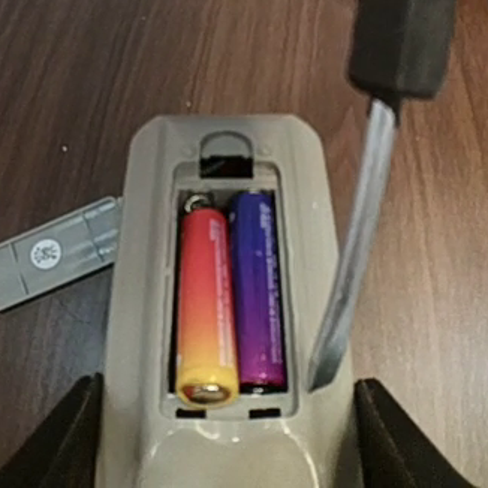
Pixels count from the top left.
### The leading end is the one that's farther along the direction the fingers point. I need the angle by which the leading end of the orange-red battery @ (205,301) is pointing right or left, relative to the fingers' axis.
Left by 3°

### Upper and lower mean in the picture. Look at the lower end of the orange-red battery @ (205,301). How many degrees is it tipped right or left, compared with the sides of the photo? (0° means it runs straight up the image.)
Right by 1°

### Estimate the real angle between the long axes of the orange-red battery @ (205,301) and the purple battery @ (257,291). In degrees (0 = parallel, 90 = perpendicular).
6°

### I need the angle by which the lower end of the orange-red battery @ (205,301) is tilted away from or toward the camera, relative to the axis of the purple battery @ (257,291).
Toward by 6°

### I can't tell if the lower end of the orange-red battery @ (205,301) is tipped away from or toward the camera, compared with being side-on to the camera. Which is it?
Toward

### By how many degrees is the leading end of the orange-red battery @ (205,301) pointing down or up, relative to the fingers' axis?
Up by 17°

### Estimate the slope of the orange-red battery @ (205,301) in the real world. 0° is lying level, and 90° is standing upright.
16°

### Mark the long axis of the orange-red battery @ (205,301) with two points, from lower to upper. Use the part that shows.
(207,407) and (204,195)

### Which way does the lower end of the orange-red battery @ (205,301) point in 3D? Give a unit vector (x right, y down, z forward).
(0.06, 0.79, -0.61)

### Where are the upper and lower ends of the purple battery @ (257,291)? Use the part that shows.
(252,191) and (261,391)

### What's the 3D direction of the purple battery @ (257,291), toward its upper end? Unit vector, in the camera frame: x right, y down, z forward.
(-0.03, -0.85, 0.52)

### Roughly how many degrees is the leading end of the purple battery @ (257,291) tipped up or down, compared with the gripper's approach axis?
Up by 23°

